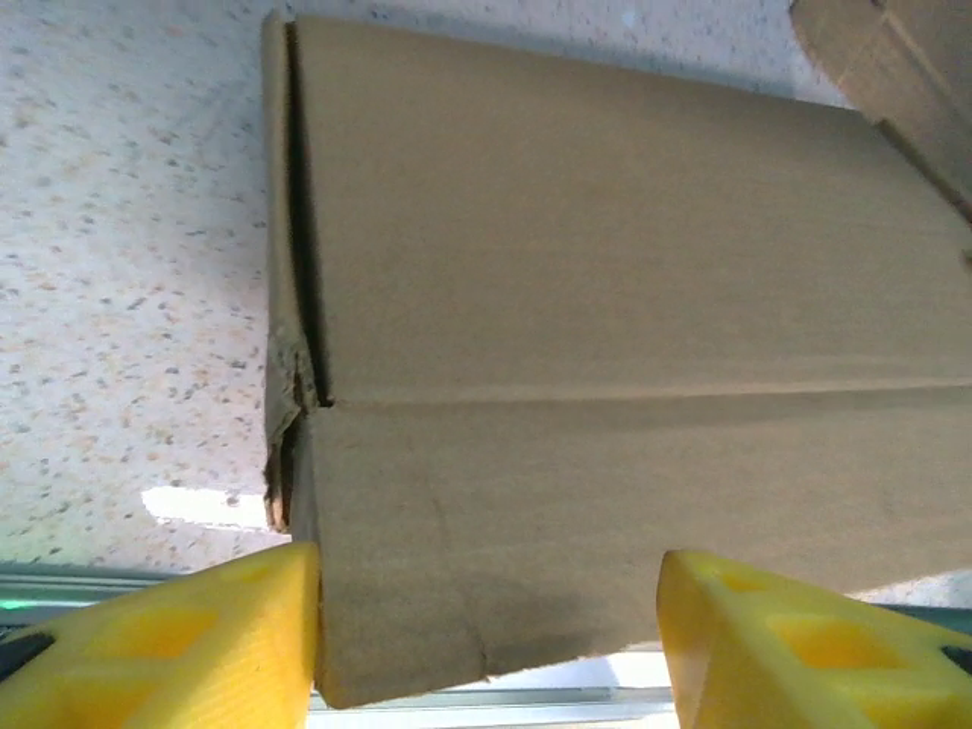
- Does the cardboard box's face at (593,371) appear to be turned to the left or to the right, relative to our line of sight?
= right
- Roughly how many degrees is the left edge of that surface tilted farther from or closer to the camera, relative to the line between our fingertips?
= closer by 19°
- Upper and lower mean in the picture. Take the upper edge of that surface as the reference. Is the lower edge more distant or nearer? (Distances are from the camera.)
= nearer
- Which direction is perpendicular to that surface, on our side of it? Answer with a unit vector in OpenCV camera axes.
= (0.31, -0.52, -0.80)
